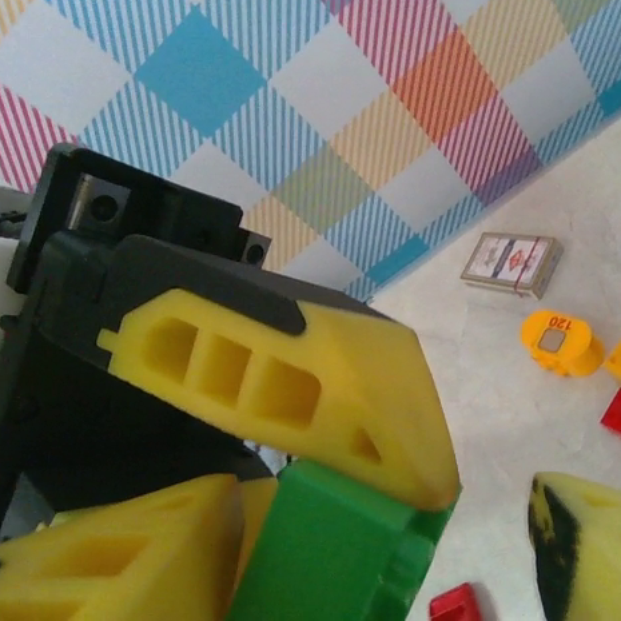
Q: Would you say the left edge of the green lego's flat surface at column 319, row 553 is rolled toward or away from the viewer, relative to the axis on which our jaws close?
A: Away.
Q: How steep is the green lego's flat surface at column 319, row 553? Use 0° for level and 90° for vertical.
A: 36 degrees.
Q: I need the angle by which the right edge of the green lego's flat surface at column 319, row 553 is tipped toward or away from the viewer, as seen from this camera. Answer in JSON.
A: {"direction": "toward", "degrees": 25}
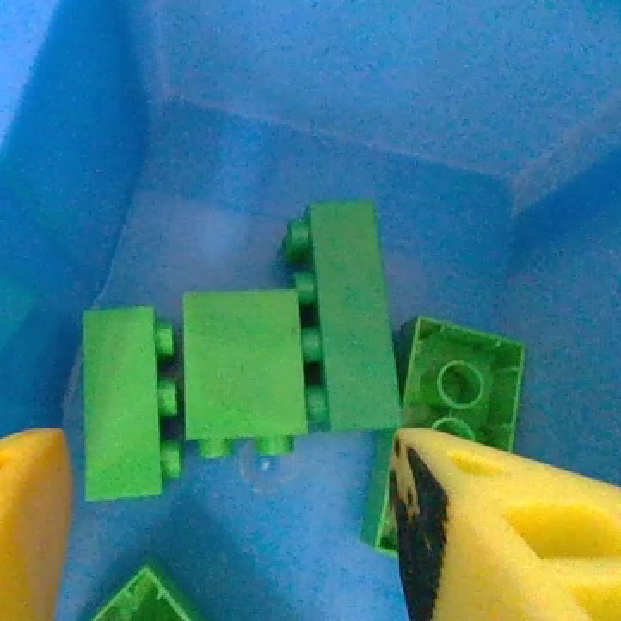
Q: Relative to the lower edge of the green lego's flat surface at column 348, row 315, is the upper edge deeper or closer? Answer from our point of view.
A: Deeper.
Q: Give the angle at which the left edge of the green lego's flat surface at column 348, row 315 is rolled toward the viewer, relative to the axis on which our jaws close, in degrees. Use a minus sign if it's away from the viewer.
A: 2
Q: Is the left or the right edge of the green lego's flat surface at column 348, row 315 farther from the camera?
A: The right edge.
